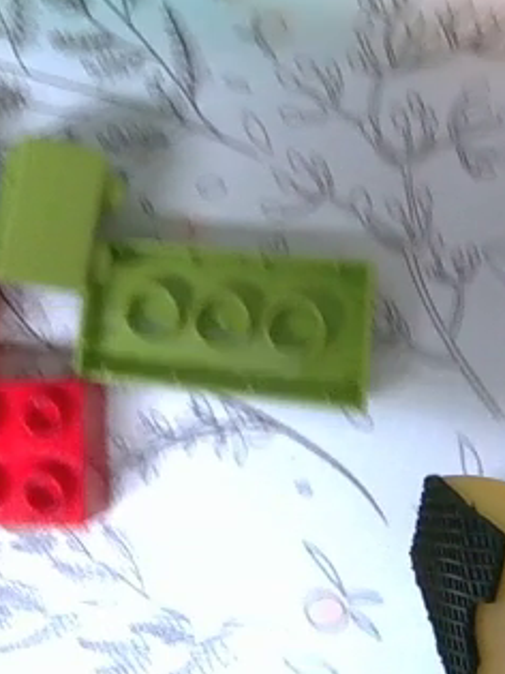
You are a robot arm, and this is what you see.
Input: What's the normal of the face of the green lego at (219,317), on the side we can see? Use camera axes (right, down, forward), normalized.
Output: (-0.13, -0.02, -0.99)
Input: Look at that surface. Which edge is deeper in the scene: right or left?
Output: left
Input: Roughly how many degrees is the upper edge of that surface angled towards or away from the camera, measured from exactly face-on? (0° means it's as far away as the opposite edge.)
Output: away by 2°
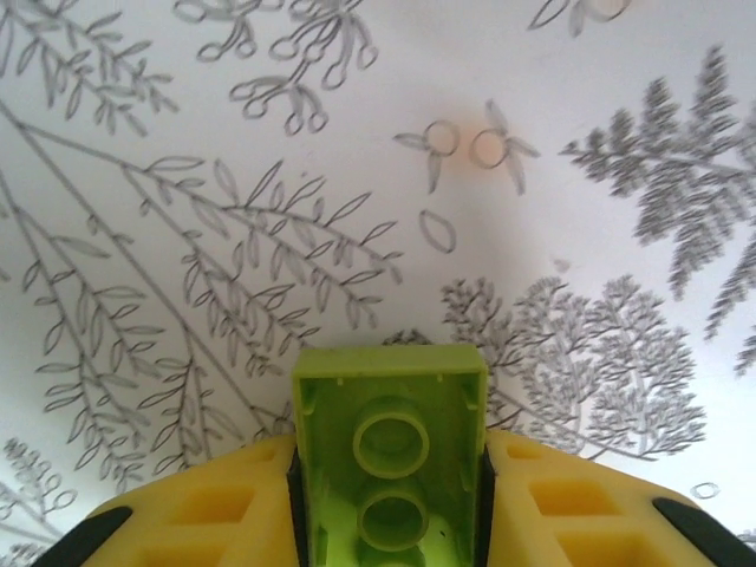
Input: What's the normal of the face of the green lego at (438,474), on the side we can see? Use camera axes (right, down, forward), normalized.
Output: (0.02, 0.20, -0.98)
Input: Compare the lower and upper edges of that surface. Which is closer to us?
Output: upper
